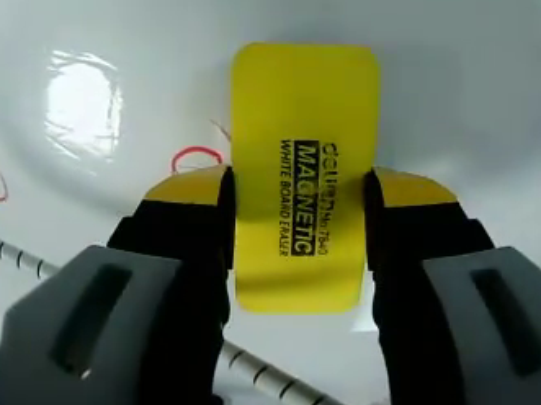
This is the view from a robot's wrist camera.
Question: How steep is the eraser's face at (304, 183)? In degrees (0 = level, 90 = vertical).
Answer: 3 degrees.

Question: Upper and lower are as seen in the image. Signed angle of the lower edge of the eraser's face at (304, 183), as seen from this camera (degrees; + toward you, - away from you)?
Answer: -20

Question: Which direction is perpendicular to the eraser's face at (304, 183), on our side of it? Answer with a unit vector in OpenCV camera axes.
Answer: x=0.00, y=0.39, z=-0.92

